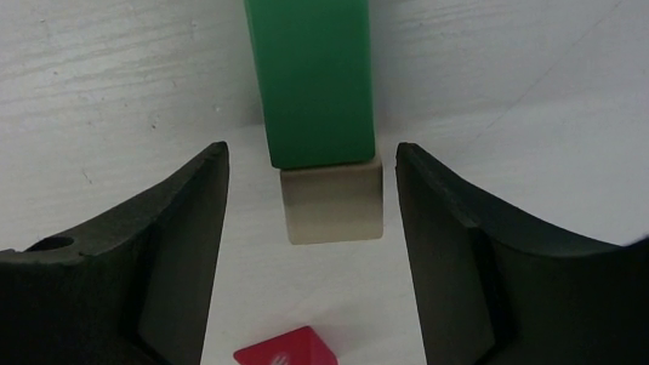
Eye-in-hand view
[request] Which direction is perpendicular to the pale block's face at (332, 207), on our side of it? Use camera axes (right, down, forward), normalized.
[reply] (0.03, 0.64, -0.77)
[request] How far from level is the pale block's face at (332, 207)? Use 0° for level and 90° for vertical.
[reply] 1 degree
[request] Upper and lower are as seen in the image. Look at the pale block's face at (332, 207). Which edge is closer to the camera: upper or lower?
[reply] The upper edge
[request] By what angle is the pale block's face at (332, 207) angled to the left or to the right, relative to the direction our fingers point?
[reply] 1 degree to the right
